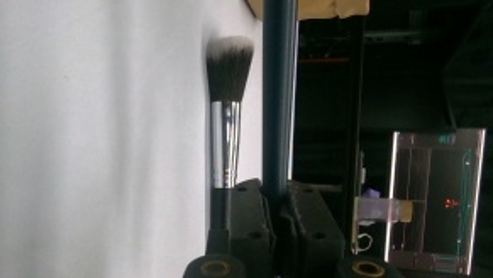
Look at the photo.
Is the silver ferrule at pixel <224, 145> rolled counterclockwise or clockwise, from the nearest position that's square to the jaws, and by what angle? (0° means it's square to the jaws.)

clockwise by 1°

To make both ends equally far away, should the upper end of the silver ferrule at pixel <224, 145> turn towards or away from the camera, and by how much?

turn it towards the camera by 4°

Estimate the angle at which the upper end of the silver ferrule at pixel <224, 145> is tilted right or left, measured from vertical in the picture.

right by 2°

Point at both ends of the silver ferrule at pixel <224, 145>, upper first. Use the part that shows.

<226, 102> and <223, 187>

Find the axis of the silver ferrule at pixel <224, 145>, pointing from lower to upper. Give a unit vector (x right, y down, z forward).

x=0.03, y=-1.00, z=0.09

